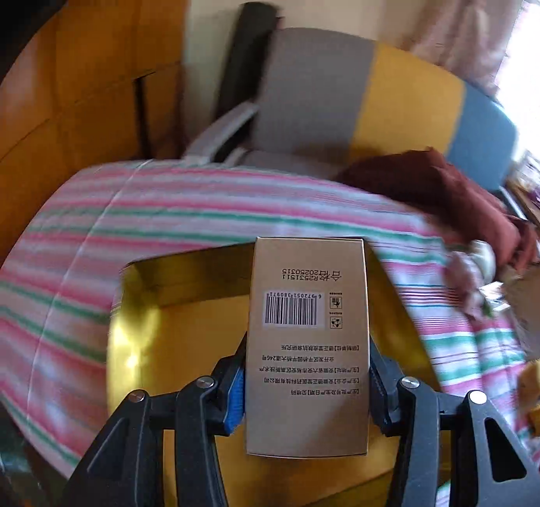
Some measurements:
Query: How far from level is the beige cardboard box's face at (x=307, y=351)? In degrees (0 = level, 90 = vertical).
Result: 21°
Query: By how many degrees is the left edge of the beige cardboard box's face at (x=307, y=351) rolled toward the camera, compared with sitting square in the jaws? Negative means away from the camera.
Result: -2
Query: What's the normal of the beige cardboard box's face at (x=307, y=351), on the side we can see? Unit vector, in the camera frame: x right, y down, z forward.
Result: (-0.17, -0.39, -0.91)
